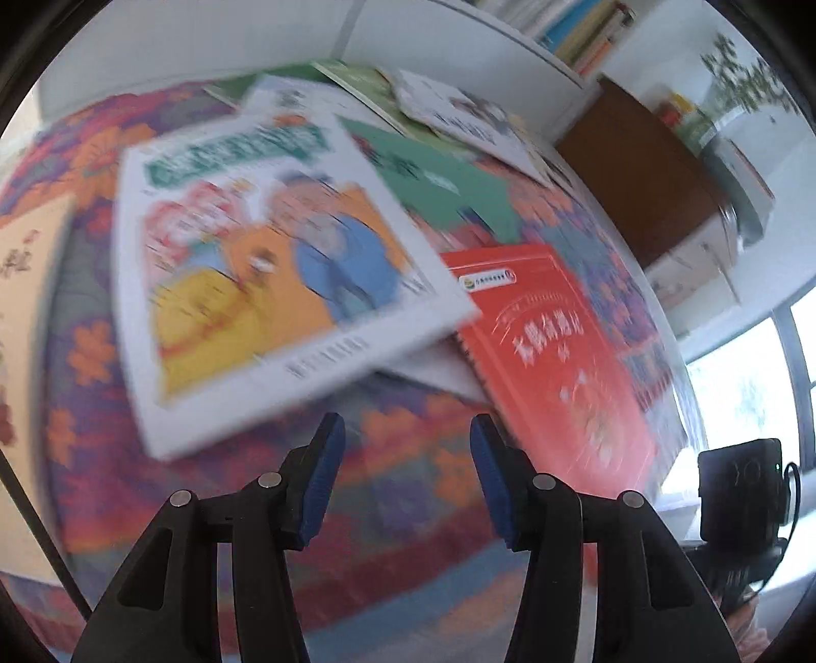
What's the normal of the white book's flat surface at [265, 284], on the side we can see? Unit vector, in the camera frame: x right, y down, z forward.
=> [0.37, -0.40, -0.84]
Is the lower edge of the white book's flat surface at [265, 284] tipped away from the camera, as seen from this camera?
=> no
